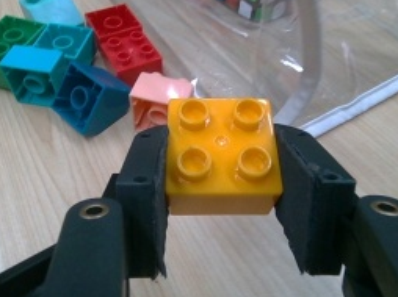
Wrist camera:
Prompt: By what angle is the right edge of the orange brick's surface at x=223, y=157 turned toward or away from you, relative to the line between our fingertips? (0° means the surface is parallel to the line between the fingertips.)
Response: Toward by 1 degree

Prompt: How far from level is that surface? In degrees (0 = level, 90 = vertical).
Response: 4 degrees

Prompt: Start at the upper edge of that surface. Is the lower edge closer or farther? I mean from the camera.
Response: Closer

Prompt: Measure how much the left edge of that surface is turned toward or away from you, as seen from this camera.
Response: Toward by 4 degrees

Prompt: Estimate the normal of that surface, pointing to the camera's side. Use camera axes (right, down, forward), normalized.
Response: x=0.00, y=-0.54, z=-0.84

